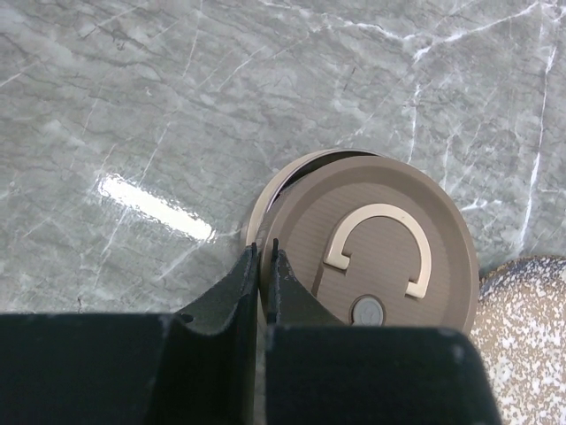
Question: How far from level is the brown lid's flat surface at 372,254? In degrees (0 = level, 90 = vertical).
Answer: 2 deg

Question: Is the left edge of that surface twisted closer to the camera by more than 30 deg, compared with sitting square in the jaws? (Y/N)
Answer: N

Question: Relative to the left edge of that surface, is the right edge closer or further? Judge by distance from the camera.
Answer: further

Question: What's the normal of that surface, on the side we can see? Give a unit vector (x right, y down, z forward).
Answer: [0.28, -0.16, -0.95]

